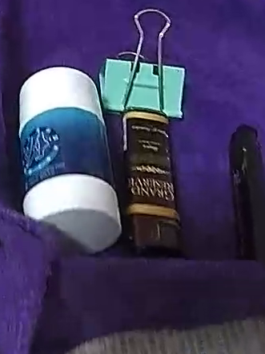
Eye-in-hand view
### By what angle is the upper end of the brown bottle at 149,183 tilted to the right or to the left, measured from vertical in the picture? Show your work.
Ends: upper 141,108; lower 157,258
Result: Left by 6 deg.

